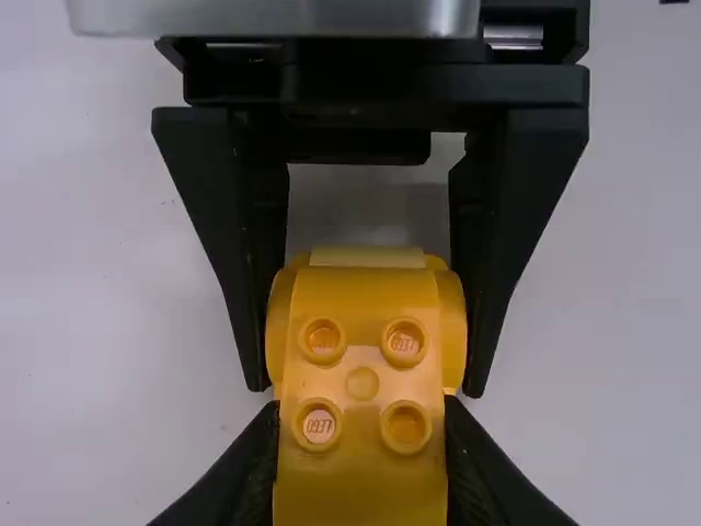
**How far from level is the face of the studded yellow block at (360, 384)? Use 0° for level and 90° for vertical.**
1°

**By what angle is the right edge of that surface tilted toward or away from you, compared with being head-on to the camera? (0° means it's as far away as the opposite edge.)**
0°

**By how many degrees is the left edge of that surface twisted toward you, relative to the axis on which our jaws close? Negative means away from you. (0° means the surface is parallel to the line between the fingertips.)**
0

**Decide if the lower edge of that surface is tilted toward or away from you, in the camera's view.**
toward me

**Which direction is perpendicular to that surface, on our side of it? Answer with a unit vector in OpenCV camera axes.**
(-0.02, -0.44, -0.90)

